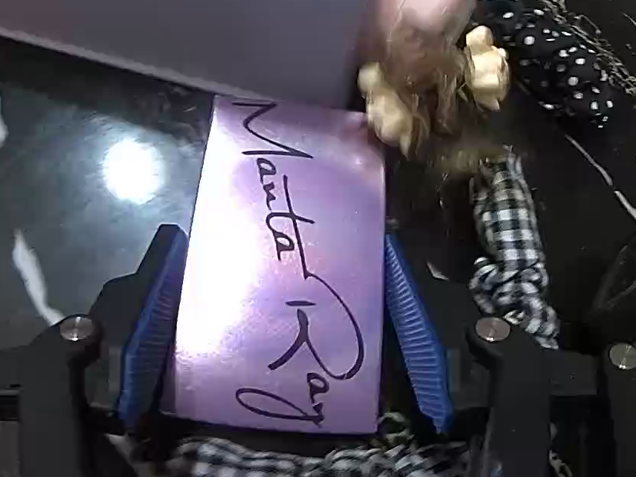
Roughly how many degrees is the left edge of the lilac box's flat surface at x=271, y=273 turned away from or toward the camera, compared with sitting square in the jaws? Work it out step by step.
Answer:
Normal (right, down, forward): (0.12, -0.28, -0.95)
Line between the fingertips: (1.00, -0.01, 0.09)
Result: 2 degrees toward.
